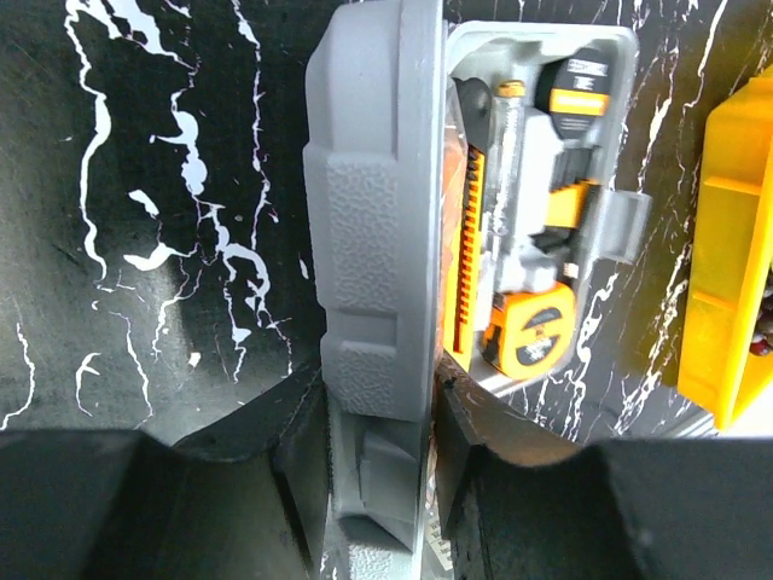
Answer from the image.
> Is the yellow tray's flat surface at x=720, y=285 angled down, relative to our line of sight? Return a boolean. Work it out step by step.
Normal (right, down, forward): (-0.89, 0.46, -0.08)
Result: true
